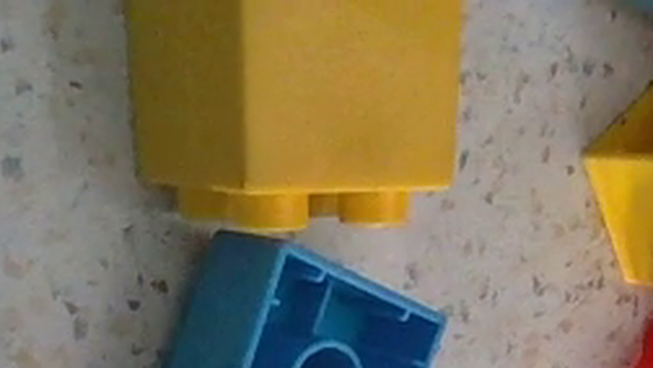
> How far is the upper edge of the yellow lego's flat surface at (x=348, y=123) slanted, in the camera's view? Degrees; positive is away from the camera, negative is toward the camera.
0
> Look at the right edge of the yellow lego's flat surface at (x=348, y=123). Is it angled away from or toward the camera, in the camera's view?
Away.
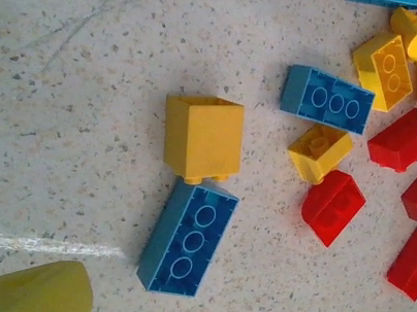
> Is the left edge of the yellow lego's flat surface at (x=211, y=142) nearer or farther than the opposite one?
Nearer.
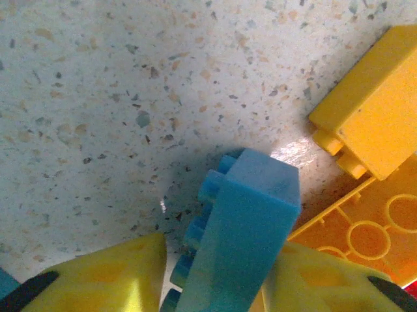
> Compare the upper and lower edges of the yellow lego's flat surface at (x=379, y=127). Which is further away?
Lower.
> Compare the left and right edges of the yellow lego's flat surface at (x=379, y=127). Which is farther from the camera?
Right.
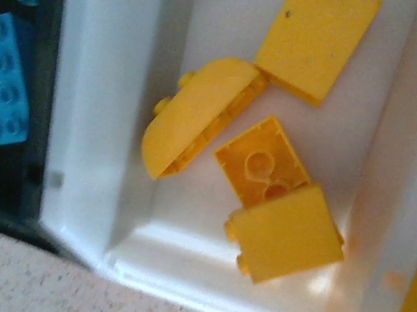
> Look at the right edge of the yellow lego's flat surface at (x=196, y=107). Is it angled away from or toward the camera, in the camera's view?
Toward.
